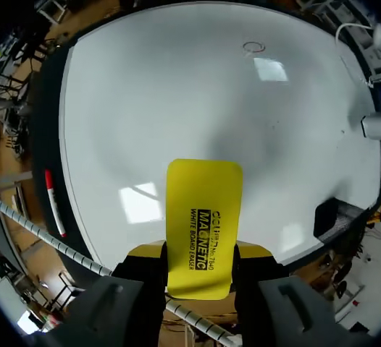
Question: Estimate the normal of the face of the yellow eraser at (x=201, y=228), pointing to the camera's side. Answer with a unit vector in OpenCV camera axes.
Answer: [-0.05, -0.07, -1.00]

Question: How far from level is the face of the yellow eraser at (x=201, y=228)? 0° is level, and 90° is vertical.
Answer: 11 degrees

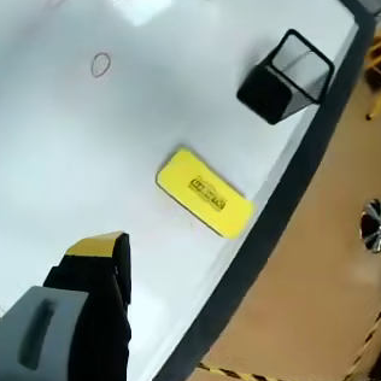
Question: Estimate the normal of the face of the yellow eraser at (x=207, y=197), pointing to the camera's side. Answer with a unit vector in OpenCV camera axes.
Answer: [0.21, -0.06, -0.98]

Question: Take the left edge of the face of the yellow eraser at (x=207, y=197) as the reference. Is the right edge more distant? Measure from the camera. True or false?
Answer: True

